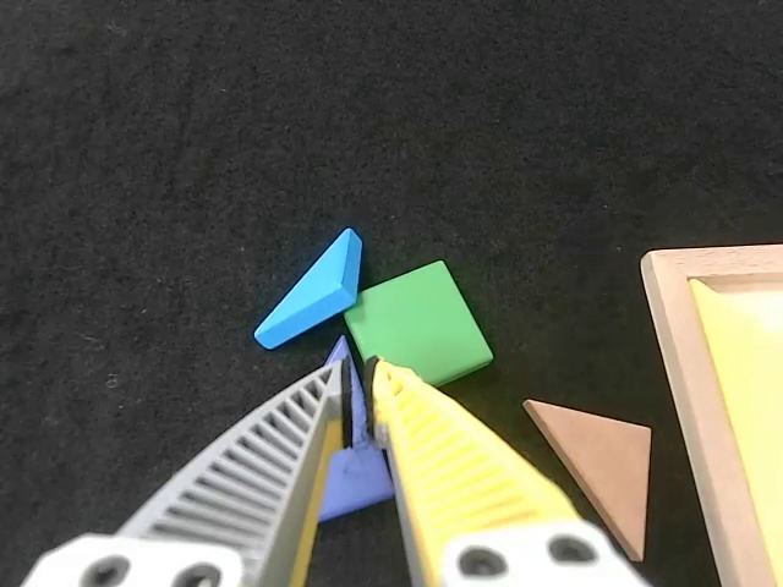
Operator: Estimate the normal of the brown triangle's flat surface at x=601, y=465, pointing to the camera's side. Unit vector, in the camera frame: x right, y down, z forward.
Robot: x=-0.02, y=-0.36, z=-0.93
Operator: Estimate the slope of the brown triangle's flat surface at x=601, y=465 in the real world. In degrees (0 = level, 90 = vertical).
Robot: 3 degrees
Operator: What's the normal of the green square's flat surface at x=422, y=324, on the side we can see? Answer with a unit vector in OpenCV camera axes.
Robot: x=0.02, y=-0.37, z=-0.93
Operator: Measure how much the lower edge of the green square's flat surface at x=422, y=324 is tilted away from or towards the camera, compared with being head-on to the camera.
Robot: Towards the camera by 19 degrees
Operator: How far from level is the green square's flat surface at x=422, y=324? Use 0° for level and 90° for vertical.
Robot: 1 degree
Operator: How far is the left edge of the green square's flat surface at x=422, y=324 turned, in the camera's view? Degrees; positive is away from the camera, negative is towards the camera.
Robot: -4
